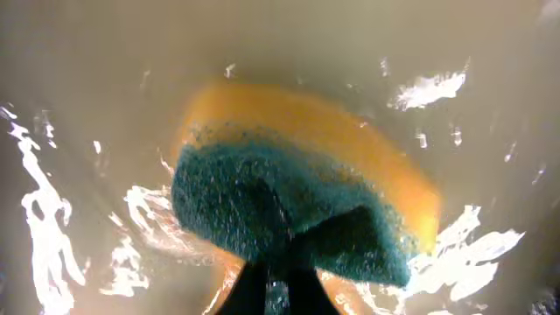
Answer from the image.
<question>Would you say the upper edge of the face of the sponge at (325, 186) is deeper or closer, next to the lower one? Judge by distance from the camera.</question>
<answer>closer</answer>
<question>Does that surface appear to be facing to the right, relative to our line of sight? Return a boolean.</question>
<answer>true</answer>
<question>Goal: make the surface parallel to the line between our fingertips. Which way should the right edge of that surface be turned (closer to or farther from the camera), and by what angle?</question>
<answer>turn it closer to the camera by 9 degrees</answer>
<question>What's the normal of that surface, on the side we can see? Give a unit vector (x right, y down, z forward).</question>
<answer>[0.16, 0.17, -0.97]</answer>
